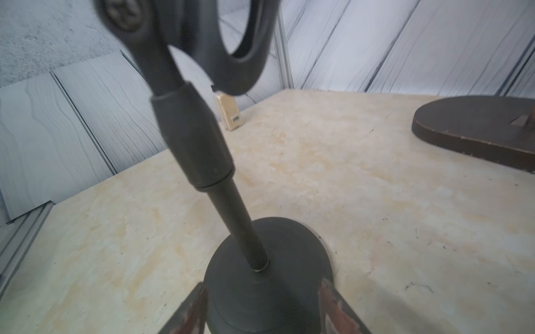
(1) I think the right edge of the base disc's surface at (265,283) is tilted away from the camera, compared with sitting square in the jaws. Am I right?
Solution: No.
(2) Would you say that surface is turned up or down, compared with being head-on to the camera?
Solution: Up.
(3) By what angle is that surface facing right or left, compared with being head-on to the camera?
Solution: Left by 13°.
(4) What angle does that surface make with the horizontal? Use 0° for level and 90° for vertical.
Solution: 3°.
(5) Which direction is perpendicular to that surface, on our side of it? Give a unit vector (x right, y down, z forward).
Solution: (-0.19, -0.82, -0.53)
